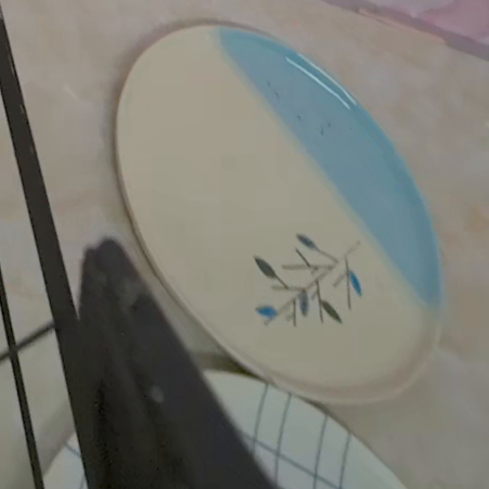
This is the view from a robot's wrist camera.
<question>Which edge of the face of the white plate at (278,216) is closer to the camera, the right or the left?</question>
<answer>left</answer>
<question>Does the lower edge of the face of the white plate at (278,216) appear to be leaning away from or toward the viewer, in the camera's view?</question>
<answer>toward</answer>
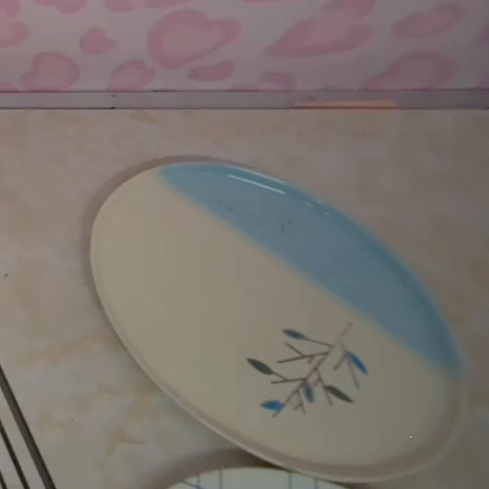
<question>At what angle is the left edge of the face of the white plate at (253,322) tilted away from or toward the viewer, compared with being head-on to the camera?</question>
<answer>21° toward</answer>
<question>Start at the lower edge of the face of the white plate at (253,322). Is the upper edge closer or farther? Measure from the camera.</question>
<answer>farther</answer>
